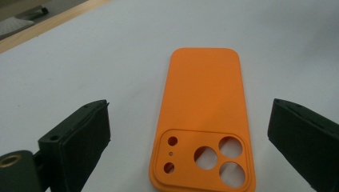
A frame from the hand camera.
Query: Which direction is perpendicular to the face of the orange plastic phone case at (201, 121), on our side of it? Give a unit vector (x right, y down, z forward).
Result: (-0.08, -0.60, -0.80)
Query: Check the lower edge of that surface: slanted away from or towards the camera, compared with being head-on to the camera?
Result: Towards
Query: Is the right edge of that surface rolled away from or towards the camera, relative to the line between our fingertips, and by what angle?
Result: Towards by 4°
